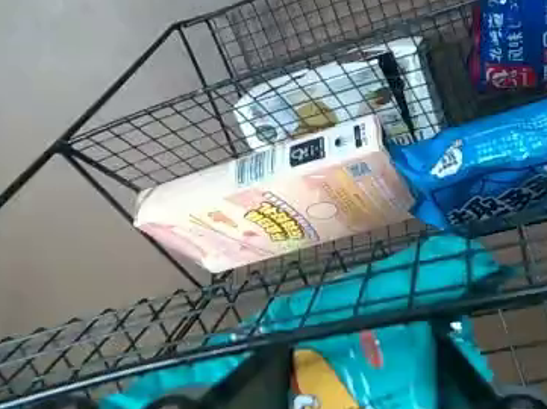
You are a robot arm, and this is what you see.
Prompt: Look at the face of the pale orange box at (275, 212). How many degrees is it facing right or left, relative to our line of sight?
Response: left by 2°

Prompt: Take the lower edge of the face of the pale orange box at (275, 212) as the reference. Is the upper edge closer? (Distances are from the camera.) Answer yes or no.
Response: yes

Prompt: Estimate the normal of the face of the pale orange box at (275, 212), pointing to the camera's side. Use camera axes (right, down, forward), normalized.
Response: x=-0.02, y=0.83, z=-0.56

